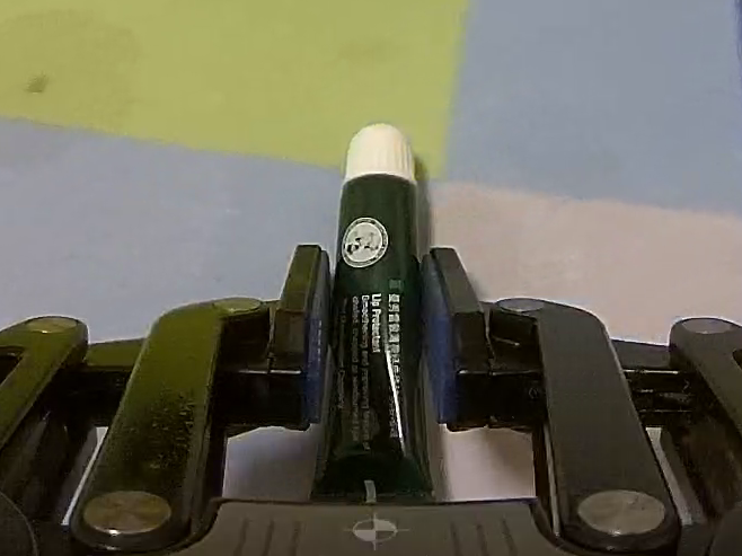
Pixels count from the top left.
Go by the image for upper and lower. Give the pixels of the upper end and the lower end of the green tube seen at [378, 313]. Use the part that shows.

[381, 124] and [375, 501]

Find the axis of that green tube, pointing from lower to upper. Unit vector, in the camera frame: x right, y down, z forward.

(0.02, -0.75, 0.66)

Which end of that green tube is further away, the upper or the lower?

upper

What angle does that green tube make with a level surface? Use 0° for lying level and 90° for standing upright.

22 degrees

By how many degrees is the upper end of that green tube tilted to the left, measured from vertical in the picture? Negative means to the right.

-1

